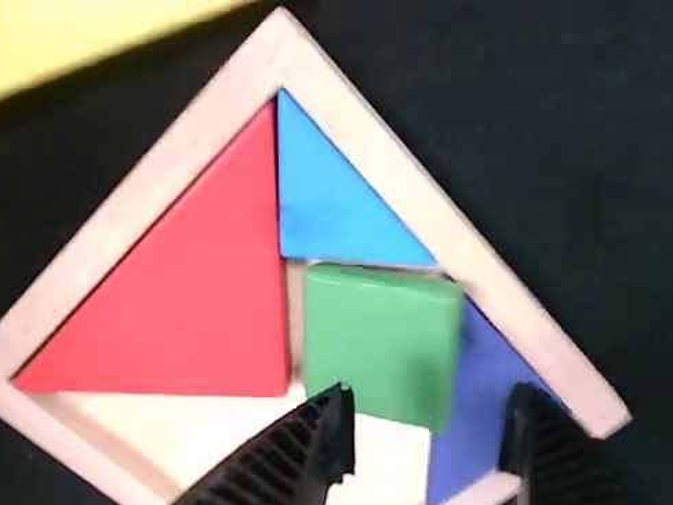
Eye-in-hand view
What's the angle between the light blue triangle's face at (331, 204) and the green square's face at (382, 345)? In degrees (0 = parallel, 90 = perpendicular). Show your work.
Normal (right, down, forward): x=-0.08, y=0.29, z=-0.95
Other normal: x=-0.21, y=0.31, z=-0.93
Result: 8°
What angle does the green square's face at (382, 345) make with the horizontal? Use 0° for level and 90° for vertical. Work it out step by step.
Normal (right, down, forward): x=-0.21, y=0.31, z=-0.93
Up: x=-0.09, y=0.34, z=-0.94
Result: 7°
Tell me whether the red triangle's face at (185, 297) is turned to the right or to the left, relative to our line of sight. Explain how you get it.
Normal (right, down, forward): x=-0.10, y=0.33, z=-0.94
Result: to the left
